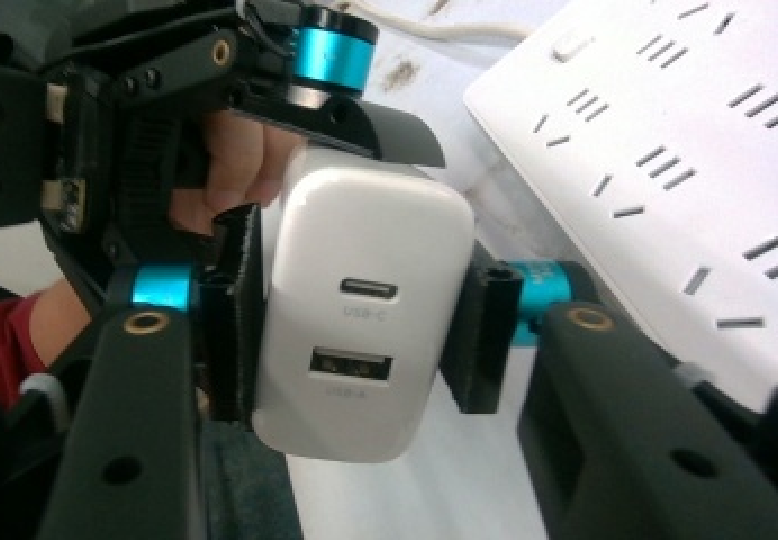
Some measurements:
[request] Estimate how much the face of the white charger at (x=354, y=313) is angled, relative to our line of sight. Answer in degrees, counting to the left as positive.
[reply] -5
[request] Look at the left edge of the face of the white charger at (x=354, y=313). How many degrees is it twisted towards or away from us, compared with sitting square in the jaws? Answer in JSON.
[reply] {"direction": "away", "degrees": 1}
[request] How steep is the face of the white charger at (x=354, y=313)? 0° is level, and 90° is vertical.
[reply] 67°.
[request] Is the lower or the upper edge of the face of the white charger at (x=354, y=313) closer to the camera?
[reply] Upper.
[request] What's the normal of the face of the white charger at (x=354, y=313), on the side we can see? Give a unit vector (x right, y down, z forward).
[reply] x=0.15, y=0.27, z=-0.95
